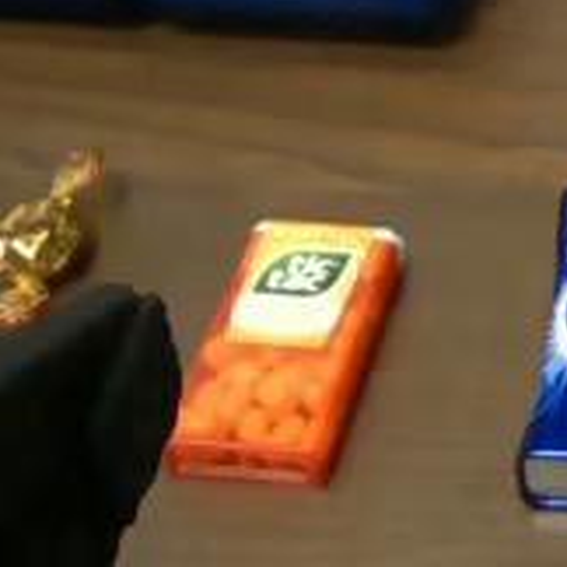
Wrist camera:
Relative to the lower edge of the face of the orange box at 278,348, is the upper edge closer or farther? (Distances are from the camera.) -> farther
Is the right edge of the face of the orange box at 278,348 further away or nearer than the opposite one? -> nearer
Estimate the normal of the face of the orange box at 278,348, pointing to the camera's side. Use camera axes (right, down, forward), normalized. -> x=-0.22, y=-0.57, z=-0.79
